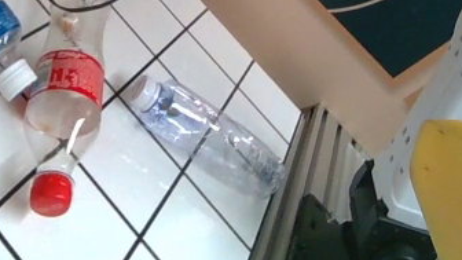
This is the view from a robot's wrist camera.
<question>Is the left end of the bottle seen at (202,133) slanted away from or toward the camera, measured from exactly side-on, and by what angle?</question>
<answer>31 deg toward</answer>
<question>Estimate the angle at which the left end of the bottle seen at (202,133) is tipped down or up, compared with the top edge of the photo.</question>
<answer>35 deg up</answer>
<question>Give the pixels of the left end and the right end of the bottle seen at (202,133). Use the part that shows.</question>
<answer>(130,84) and (279,187)</answer>
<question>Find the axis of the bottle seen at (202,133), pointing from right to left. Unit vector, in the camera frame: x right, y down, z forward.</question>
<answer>[-0.70, -0.47, -0.54]</answer>
